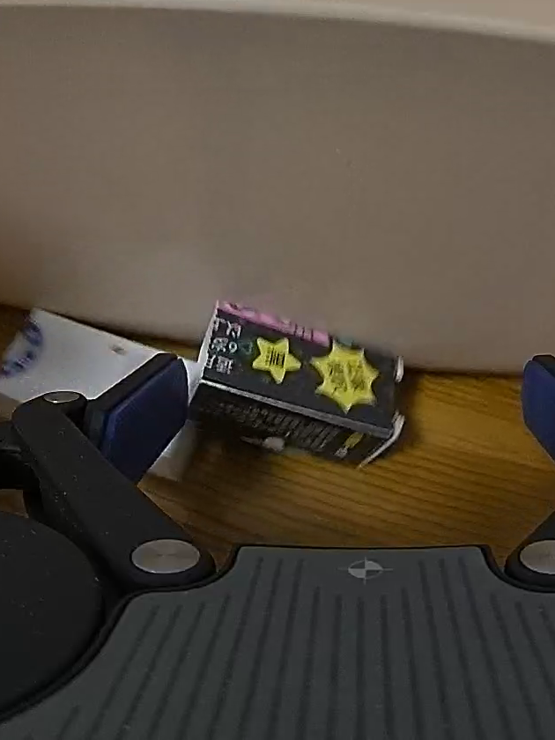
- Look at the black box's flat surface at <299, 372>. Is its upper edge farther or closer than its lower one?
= Farther
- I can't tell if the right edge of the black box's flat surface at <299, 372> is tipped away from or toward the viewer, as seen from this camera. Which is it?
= Away from the viewer
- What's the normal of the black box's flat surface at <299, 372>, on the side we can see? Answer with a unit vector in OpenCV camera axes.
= (0.30, -0.52, -0.80)
